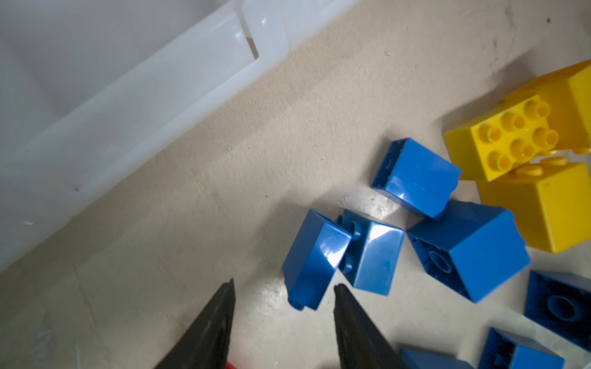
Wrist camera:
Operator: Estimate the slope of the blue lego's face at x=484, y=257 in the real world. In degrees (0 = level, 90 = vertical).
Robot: 1°.
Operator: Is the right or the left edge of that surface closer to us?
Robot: Left.
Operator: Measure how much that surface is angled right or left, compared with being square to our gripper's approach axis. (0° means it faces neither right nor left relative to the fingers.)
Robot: Right by 4°.
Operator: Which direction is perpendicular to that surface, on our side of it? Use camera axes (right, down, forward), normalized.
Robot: (0.12, 0.05, -0.99)
